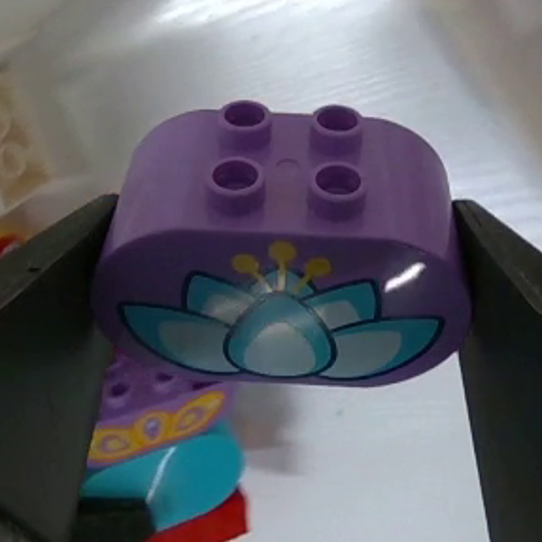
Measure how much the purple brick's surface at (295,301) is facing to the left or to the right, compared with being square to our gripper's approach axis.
0 degrees
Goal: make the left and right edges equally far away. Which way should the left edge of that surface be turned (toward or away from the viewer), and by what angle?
turn it toward the viewer by 3 degrees
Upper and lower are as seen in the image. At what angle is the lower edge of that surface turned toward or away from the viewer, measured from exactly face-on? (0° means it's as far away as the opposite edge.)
away by 45 degrees
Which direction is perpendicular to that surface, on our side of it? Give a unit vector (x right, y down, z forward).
x=-0.06, y=0.67, z=-0.74
